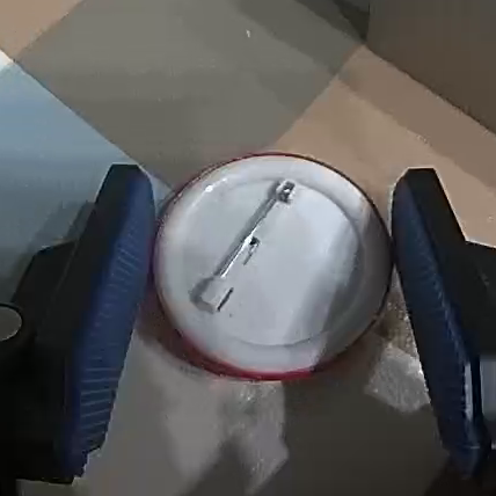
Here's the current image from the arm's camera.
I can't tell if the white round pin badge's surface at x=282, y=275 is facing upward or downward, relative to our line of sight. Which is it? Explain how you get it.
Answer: Normal (right, down, forward): x=0.03, y=-0.25, z=-0.97
Result: up
